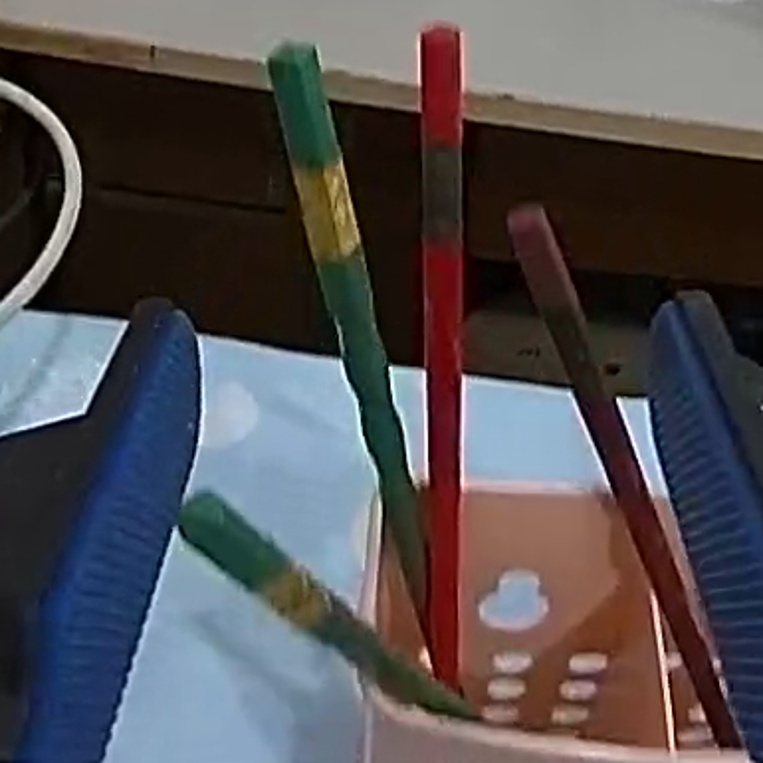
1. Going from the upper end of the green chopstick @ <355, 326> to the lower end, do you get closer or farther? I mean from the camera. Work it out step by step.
Ends: lower <426, 606>; upper <288, 43>
Axis, upper to lower (right, down, forward): [0.18, 0.77, 0.61]
Result: Farther
